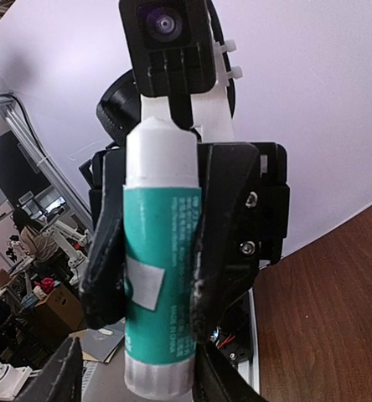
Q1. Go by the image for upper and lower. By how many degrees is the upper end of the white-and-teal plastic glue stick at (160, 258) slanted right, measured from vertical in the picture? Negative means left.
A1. 1

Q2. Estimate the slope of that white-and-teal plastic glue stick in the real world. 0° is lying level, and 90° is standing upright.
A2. 50 degrees.

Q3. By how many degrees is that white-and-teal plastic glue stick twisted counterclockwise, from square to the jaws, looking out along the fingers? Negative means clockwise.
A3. -2

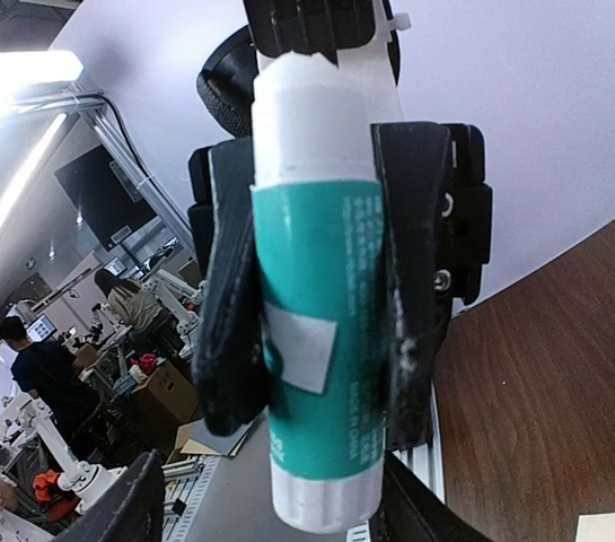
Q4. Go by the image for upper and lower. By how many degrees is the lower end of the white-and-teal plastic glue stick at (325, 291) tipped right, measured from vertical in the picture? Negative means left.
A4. 3

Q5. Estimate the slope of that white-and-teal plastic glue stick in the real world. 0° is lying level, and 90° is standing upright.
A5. 55 degrees.

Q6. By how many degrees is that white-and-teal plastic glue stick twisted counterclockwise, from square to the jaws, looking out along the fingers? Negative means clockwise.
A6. 3

